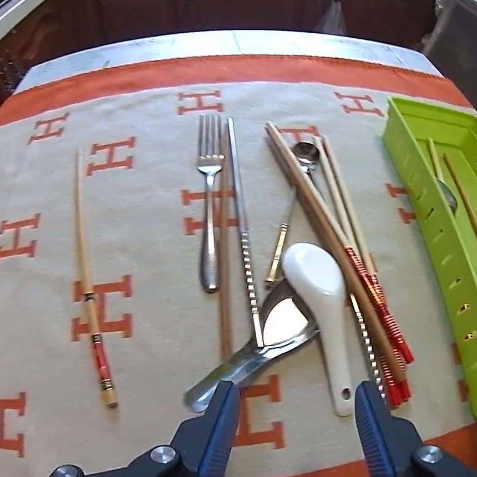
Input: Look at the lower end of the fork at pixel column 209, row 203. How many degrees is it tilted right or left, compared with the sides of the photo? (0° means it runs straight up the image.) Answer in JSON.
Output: {"direction": "left", "degrees": 1}
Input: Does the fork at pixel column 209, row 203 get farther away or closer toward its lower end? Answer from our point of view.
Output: closer
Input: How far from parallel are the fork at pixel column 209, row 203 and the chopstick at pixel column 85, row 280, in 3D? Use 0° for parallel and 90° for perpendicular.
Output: 16°
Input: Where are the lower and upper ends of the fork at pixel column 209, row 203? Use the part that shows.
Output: column 210, row 293 and column 212, row 114
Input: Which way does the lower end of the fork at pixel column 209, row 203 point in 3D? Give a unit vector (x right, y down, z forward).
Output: [0.06, 0.83, -0.55]
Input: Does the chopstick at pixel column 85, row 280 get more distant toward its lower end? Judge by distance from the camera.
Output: no
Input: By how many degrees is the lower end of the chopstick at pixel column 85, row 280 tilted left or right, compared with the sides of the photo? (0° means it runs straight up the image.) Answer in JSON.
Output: {"direction": "right", "degrees": 8}
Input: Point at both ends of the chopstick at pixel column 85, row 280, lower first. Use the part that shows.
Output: column 114, row 407 and column 77, row 149
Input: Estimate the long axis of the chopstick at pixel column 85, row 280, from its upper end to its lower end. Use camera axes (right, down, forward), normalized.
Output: [0.34, 0.78, -0.53]
